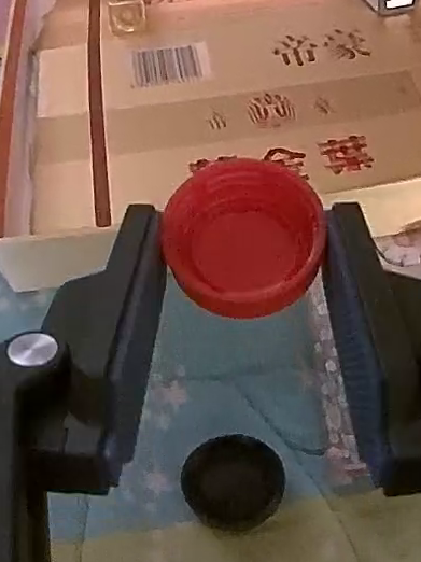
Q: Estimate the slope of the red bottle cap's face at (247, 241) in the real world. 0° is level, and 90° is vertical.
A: 23 degrees.
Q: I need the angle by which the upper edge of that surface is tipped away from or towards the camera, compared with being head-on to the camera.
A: Away by 12 degrees.
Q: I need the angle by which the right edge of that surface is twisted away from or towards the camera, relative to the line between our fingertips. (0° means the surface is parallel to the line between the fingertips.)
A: 0 degrees.
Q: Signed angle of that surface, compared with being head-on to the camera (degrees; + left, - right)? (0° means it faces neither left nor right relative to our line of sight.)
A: 0
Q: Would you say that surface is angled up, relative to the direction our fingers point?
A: Yes.
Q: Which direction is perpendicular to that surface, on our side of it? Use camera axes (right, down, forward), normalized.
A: [-0.04, -0.15, -0.99]
